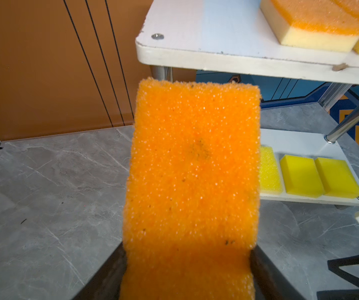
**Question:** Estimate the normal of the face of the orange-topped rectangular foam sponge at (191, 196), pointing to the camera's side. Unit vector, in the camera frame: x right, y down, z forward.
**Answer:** (-0.04, -0.16, -0.99)

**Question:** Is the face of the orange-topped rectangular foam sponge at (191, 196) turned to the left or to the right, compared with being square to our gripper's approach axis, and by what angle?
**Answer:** 0°.

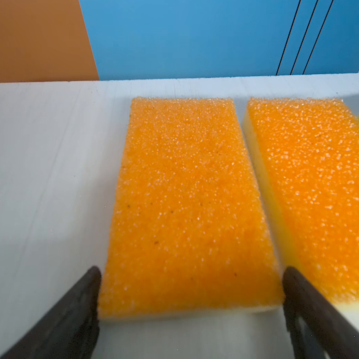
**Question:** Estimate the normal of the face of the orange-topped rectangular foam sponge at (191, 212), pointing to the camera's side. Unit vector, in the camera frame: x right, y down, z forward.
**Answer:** (0.01, -0.60, -0.80)

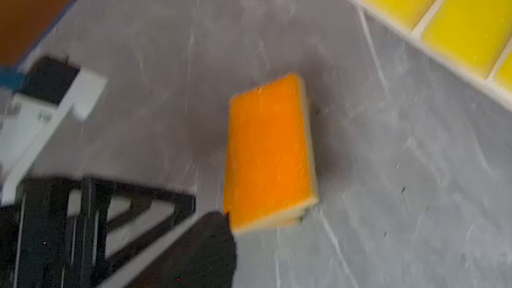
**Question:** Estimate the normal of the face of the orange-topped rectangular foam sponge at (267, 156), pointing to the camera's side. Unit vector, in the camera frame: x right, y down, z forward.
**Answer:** (-0.50, -0.30, -0.81)

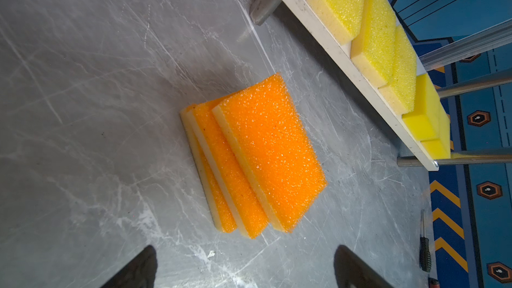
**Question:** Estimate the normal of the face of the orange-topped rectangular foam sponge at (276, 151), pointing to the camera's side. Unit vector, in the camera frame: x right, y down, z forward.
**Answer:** (0.55, -0.12, -0.83)

